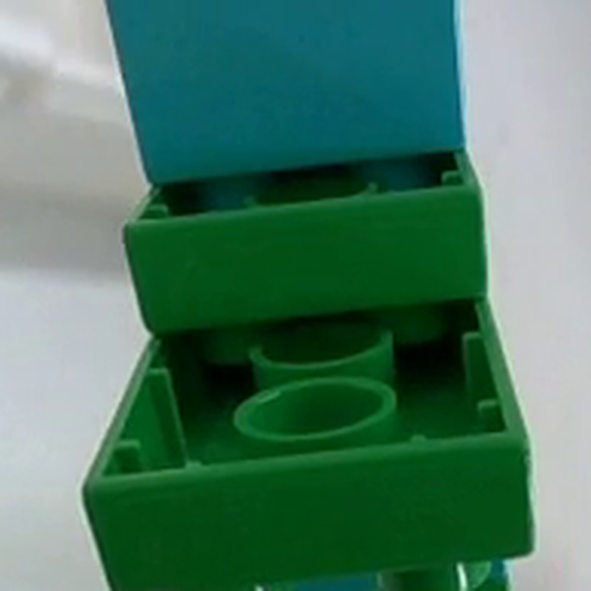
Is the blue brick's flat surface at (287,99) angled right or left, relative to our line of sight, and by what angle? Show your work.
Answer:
Normal (right, down, forward): (-0.05, 0.30, -0.95)
Result: left by 3 degrees
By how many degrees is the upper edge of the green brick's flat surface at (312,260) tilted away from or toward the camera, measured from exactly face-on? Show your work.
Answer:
Normal (right, down, forward): (-0.09, 0.24, -0.97)
Result: toward by 13 degrees
